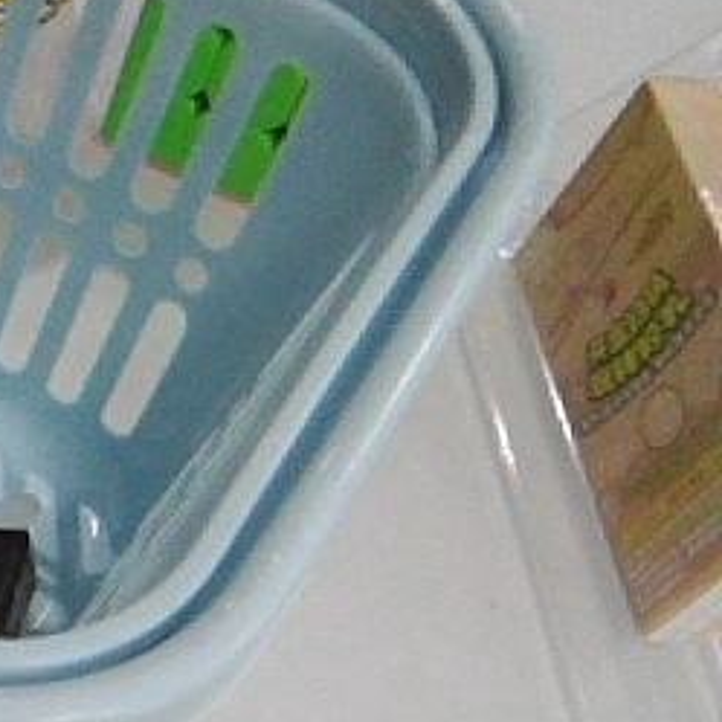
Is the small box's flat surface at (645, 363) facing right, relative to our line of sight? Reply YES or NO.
NO
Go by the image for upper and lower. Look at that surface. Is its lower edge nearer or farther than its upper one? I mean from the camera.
nearer
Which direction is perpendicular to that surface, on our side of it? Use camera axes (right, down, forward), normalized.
(-0.88, -0.09, -0.46)
